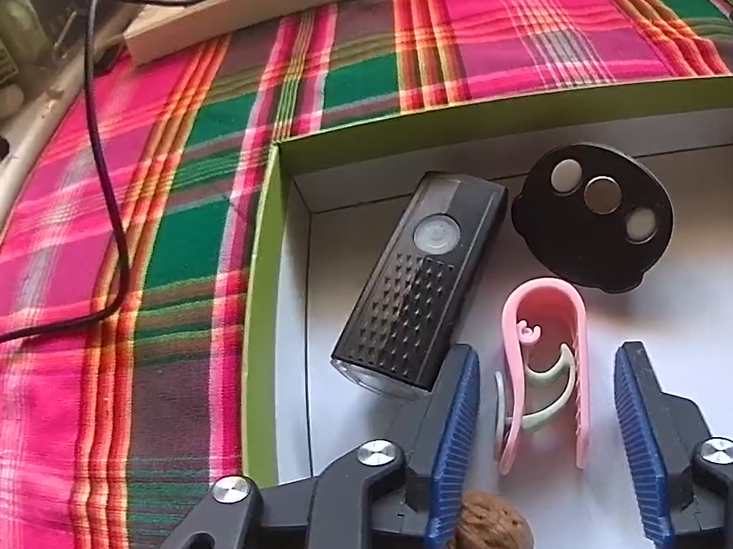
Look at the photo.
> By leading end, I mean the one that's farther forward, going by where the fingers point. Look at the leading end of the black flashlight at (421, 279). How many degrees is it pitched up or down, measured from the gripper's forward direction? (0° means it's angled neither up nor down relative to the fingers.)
up by 37°
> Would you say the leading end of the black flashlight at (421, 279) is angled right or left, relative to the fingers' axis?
right
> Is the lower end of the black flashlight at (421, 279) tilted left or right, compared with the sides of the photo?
left
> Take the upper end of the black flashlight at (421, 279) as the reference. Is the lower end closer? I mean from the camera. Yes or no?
yes
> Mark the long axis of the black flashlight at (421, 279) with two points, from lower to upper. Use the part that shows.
(372, 389) and (474, 170)
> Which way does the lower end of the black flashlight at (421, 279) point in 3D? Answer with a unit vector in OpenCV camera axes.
[-0.44, 0.81, -0.39]
